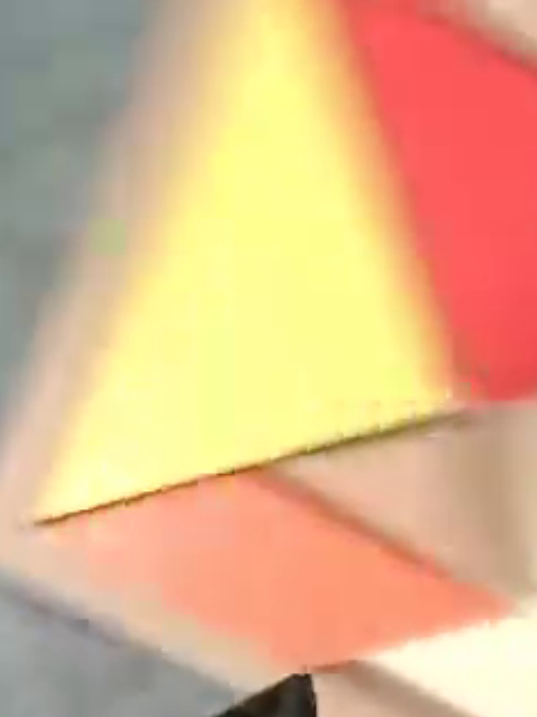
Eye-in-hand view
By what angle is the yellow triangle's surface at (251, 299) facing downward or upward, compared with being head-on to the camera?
2° down.
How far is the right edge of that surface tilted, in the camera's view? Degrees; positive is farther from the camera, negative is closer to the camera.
-8
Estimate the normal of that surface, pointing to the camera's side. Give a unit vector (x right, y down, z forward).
[-0.12, 0.09, -0.99]
